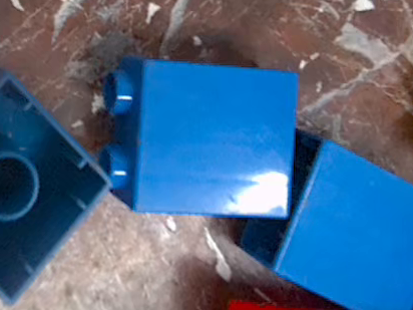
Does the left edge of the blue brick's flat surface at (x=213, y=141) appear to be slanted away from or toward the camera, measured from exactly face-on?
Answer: Toward
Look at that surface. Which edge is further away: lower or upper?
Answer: Lower
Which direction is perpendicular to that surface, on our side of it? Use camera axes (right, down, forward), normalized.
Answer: x=0.45, y=0.20, z=-0.87
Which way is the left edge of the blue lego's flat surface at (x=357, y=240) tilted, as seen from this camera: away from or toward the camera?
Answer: Toward
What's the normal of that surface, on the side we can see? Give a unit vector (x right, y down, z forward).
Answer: x=0.46, y=0.21, z=-0.86
